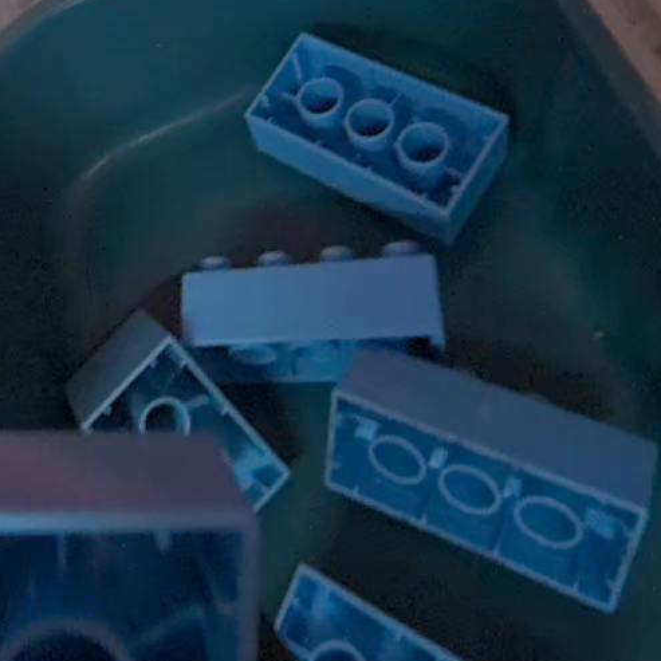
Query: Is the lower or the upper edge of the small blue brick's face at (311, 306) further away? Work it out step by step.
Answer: Normal (right, down, forward): (-0.11, -0.34, -0.94)
Result: Upper
